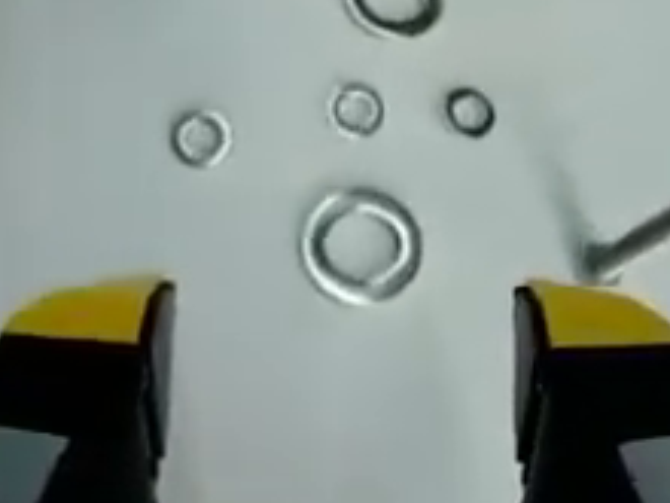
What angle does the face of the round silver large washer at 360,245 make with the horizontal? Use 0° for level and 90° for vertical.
0 degrees

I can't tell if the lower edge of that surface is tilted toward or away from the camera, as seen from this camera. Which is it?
toward

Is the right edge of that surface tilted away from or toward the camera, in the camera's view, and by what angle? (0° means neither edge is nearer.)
away by 8 degrees

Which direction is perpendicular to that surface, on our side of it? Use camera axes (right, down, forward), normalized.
(0.10, -0.25, -0.96)

